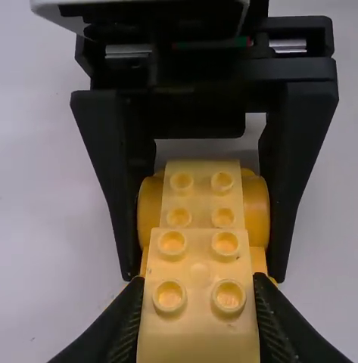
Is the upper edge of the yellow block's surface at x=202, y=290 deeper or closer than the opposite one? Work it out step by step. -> Normal (right, down, forward): x=-0.05, y=-0.73, z=-0.68
Result: deeper
